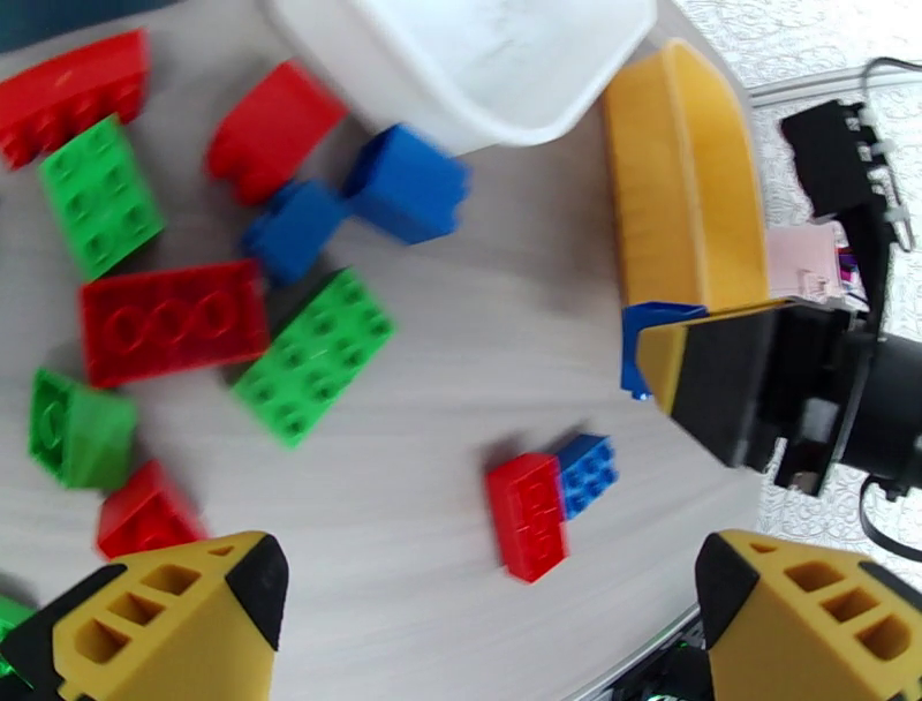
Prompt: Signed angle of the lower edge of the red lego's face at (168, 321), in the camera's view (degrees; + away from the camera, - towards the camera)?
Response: -3

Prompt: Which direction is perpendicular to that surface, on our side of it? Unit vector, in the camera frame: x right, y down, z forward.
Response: [0.62, 0.00, -0.78]

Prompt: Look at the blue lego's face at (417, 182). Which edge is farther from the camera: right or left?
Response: right

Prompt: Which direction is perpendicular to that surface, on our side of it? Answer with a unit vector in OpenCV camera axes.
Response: [0.61, 0.04, -0.79]

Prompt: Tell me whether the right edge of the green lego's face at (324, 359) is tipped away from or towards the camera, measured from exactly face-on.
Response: away

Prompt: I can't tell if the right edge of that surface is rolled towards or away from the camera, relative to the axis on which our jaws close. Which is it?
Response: away

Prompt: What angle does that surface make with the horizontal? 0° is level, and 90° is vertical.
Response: 2 degrees

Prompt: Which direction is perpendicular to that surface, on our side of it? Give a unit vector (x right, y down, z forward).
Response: [0.61, -0.01, -0.79]

